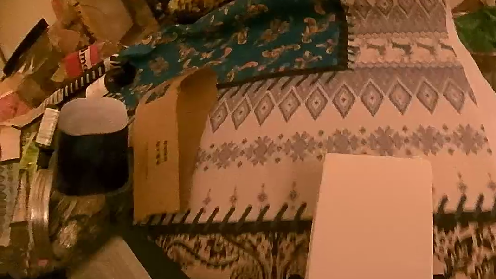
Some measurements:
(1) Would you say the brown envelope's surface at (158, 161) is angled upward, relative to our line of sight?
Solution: Yes
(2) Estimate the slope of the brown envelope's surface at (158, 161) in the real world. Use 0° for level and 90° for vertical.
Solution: 21°
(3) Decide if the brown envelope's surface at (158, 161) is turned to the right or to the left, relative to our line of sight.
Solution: Left
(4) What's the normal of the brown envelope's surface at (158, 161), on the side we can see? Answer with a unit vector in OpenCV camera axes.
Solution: [-0.30, -0.29, -0.91]
